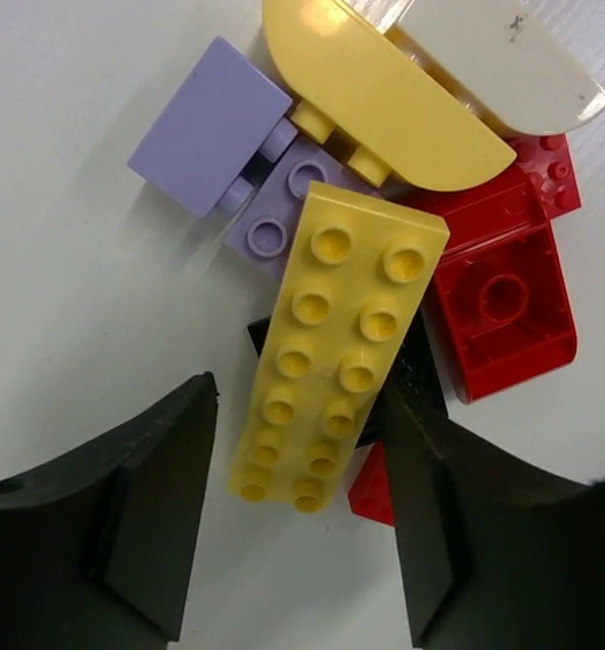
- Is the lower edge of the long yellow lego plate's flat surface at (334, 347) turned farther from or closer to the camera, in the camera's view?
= Farther.
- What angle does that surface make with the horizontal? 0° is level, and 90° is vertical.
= 11 degrees.
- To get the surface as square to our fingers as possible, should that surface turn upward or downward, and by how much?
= Turn it down by 22 degrees.
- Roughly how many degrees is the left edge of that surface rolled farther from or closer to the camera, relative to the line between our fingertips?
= 0 degrees.
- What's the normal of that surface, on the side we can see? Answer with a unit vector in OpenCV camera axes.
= (-0.02, 0.46, -0.89)
